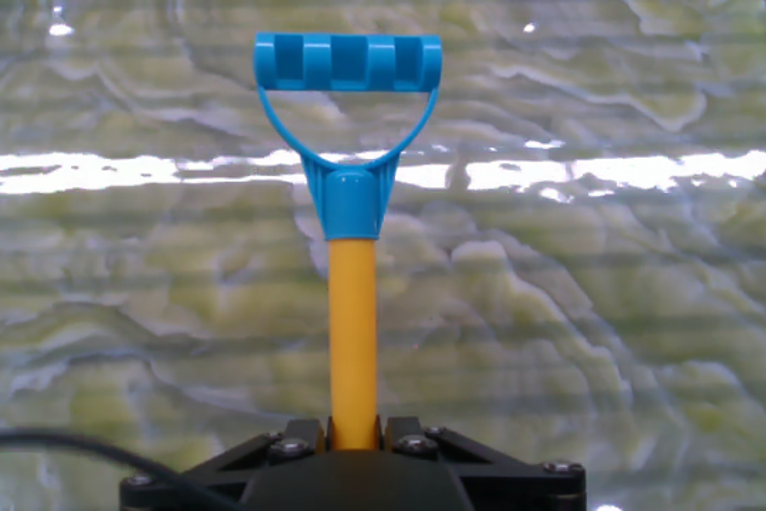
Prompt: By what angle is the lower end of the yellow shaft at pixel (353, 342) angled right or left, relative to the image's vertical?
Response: 1 deg right.

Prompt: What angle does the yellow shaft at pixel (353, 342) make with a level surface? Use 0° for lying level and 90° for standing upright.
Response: 19 deg.

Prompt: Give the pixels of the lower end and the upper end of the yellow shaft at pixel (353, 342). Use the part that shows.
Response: (355, 449) and (352, 240)

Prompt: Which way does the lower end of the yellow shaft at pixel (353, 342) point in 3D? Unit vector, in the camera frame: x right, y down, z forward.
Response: (0.02, 1.00, -0.05)

